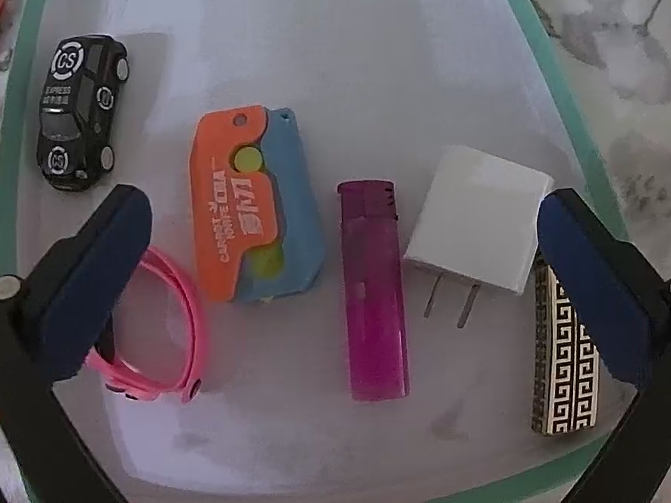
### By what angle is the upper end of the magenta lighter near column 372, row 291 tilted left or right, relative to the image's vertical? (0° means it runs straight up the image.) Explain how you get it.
Ends: upper column 362, row 180; lower column 380, row 400
Result: left by 5 deg

